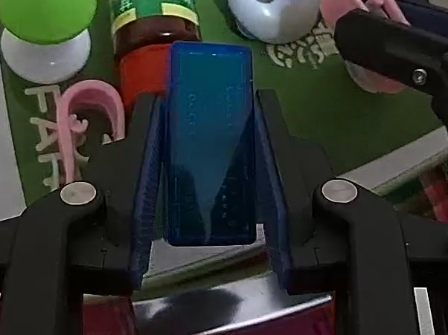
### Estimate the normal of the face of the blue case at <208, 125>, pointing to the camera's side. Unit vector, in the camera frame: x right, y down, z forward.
x=0.21, y=0.03, z=-0.98

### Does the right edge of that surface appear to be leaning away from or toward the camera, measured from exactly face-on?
Away from the camera

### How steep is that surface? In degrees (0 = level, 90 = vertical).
19°

